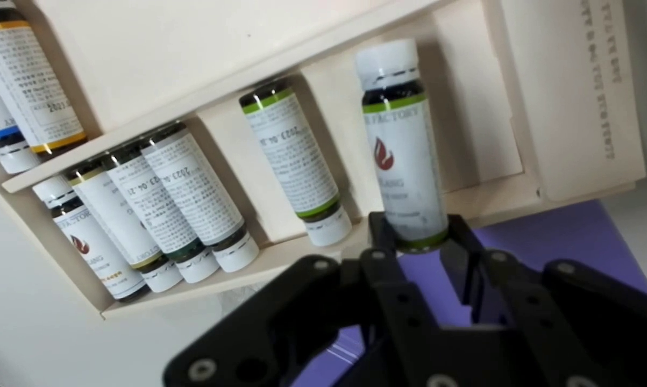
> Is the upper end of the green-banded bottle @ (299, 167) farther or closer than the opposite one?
Closer.
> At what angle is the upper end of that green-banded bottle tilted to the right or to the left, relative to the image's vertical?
25 degrees left.
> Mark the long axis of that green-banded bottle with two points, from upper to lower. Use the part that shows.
(262, 86) and (334, 244)
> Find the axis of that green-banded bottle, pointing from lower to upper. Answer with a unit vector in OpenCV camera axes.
x=-0.38, y=-0.87, z=-0.32
